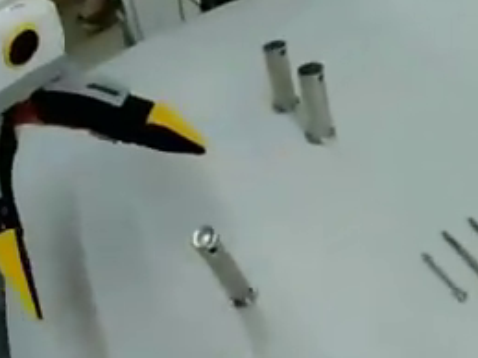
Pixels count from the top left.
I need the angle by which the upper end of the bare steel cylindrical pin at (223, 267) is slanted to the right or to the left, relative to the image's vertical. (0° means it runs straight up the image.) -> left by 34°
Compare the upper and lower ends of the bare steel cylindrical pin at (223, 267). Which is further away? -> lower
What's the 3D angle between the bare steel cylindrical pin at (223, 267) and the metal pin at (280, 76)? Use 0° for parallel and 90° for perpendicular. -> 2°
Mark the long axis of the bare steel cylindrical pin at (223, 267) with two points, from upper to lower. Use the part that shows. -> (198, 228) and (250, 304)
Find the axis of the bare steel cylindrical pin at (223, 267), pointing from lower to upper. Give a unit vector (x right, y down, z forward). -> x=-0.30, y=-0.69, z=-0.66
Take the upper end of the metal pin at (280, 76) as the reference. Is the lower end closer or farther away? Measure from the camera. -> farther away
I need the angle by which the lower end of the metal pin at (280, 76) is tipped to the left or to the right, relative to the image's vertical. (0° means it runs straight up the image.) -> right by 11°
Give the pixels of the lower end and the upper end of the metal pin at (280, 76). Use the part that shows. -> (287, 112) and (273, 40)
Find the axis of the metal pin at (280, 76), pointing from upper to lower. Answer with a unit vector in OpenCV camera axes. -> x=0.28, y=0.70, z=0.66
